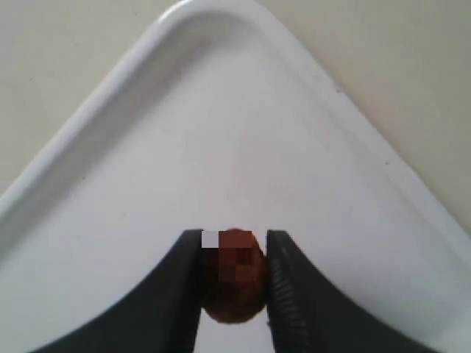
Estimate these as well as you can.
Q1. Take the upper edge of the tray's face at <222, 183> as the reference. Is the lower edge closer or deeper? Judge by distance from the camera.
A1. deeper

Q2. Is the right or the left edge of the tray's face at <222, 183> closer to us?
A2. right

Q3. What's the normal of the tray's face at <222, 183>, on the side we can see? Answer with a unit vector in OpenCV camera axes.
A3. [-0.17, 0.34, -0.93]

